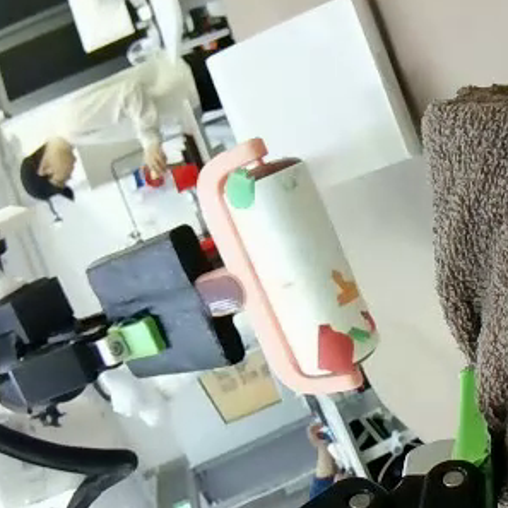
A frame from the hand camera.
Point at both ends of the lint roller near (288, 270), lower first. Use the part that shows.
(348, 391) and (230, 149)
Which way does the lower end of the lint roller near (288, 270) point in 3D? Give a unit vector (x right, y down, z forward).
(0.44, 0.90, 0.03)
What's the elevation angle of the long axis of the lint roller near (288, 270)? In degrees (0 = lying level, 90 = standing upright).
3°
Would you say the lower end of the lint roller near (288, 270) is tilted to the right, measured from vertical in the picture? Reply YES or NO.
YES
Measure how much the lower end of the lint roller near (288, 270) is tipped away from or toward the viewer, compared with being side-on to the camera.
away from the viewer by 5°
